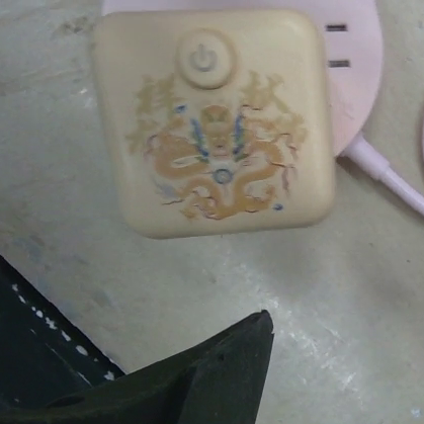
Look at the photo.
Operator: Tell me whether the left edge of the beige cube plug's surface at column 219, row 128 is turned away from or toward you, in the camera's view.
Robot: away
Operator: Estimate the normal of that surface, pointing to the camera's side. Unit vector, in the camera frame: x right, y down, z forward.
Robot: x=-0.23, y=0.12, z=-0.97
